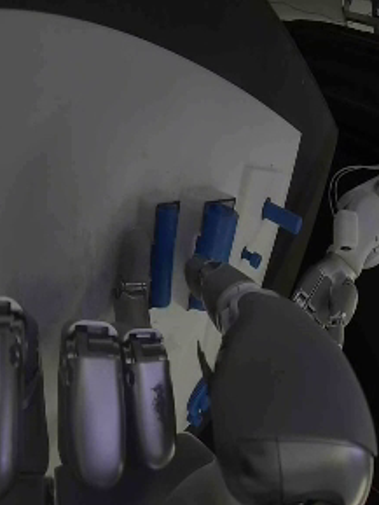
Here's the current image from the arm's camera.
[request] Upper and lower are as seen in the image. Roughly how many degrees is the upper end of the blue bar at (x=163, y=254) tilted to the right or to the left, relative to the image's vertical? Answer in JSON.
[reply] {"direction": "right", "degrees": 5}
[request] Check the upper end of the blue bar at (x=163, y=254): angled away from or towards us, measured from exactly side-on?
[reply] Towards.
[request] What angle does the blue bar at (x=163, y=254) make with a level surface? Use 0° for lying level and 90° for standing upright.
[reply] 1 degree.
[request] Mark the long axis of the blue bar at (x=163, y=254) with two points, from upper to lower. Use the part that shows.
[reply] (x=167, y=201) and (x=158, y=307)
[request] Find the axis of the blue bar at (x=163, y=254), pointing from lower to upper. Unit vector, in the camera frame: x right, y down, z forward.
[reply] x=0.15, y=-0.92, z=-0.35
